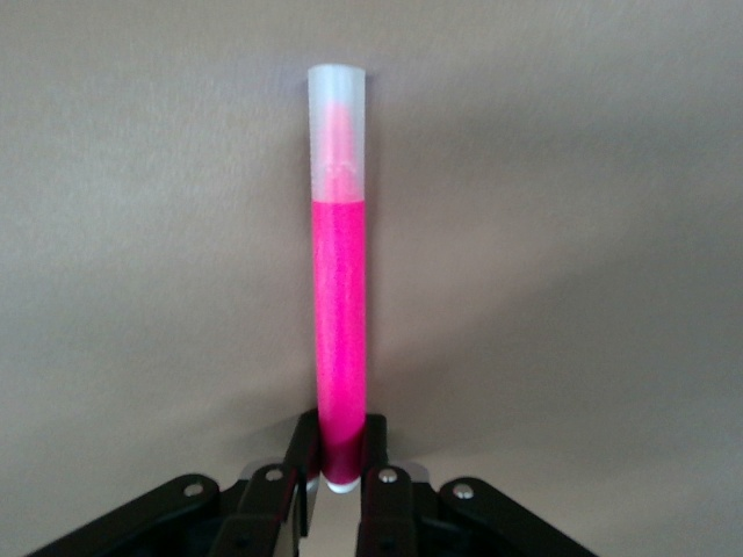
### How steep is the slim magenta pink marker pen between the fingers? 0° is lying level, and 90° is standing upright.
2°

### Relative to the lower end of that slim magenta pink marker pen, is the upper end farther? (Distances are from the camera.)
no

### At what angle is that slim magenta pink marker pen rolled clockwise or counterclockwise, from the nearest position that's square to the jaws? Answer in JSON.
{"direction": "none", "degrees": 0}

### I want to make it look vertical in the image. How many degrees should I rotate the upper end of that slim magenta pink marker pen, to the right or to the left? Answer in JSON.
{"turn": "right", "degrees": 2}

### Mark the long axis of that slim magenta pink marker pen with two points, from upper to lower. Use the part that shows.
[332, 65] and [347, 492]

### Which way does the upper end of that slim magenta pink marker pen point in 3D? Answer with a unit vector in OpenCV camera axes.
(-0.02, -0.97, -0.25)

